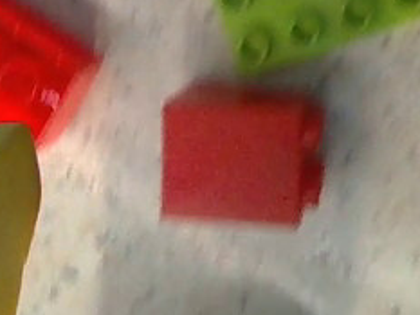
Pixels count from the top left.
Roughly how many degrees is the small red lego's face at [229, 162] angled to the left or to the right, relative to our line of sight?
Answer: 13° left
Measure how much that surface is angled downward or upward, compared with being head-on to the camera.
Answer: 15° down
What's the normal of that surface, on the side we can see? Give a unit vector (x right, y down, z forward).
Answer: x=-0.24, y=0.25, z=-0.94
